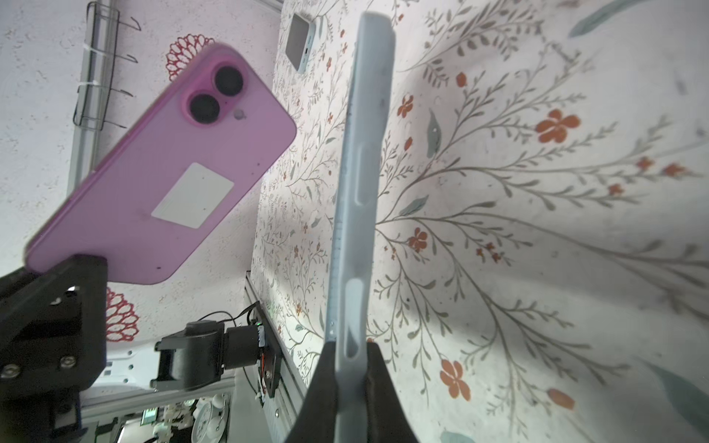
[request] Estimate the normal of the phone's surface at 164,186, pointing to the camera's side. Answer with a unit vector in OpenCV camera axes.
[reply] [0.54, 0.64, -0.54]
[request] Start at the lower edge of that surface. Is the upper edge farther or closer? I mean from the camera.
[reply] closer
